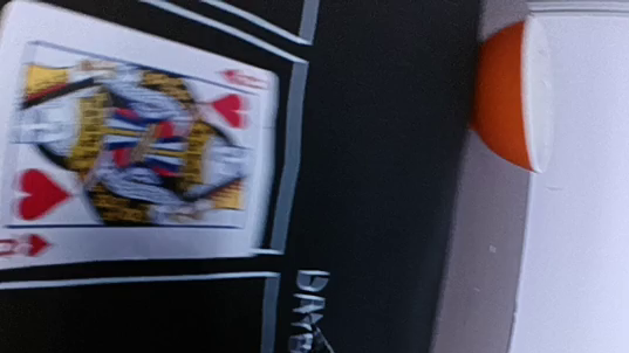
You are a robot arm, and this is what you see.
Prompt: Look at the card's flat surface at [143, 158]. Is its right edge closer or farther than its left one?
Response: Farther.

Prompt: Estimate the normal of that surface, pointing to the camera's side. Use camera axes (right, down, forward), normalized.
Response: [0.74, -0.01, -0.67]

